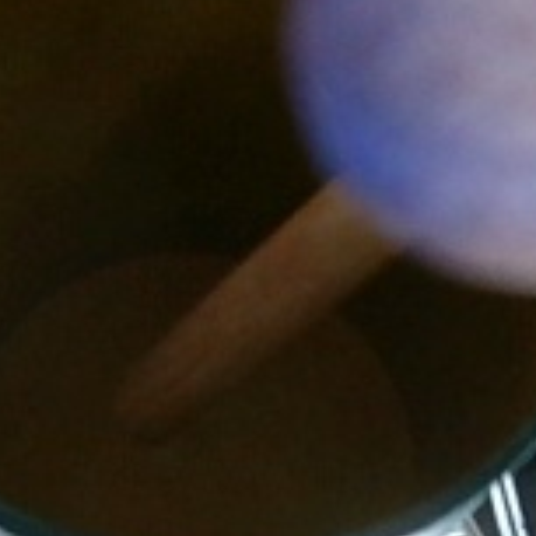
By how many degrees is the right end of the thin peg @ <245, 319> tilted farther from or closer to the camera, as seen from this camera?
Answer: 56 degrees closer.
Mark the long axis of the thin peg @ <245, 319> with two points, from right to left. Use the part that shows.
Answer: <366, 216> and <125, 422>
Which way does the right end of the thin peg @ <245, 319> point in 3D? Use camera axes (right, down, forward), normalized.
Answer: x=0.45, y=-0.41, z=-0.80
